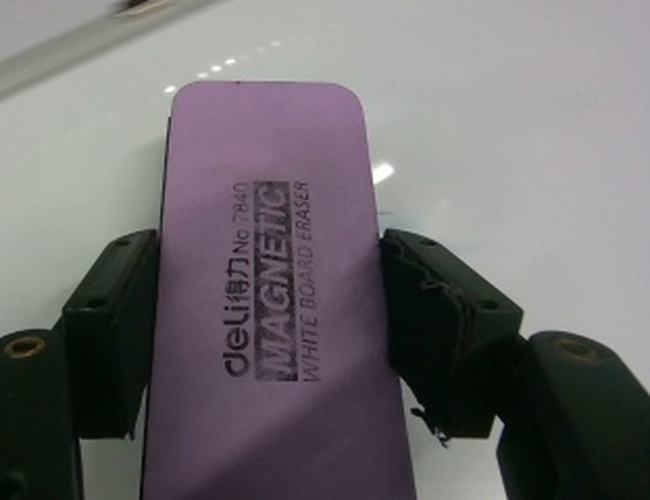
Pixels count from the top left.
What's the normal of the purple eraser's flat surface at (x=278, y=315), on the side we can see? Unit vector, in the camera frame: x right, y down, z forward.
x=0.20, y=-0.41, z=-0.89
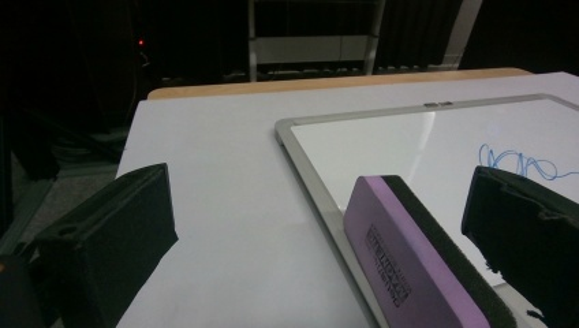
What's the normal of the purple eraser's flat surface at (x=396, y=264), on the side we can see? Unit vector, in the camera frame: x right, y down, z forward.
x=-0.97, y=-0.02, z=-0.25
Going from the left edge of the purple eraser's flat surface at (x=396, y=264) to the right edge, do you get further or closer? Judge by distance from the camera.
Closer
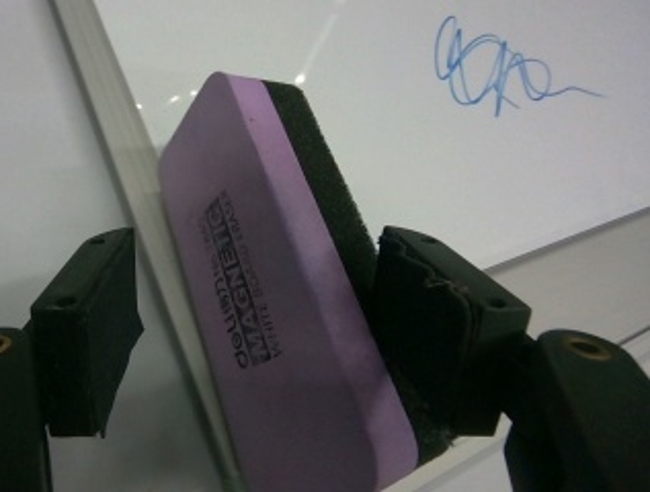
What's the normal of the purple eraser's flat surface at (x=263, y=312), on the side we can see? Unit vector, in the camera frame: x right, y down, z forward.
x=-0.66, y=0.04, z=-0.75
